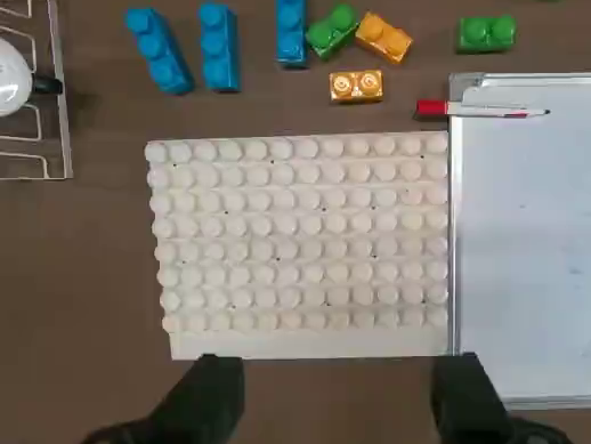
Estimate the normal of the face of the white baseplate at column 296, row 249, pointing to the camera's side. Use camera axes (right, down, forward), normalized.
[-0.19, 0.14, -0.97]

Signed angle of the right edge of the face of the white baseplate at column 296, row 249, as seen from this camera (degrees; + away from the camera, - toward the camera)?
-11

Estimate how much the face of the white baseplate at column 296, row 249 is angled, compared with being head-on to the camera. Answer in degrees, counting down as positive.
12

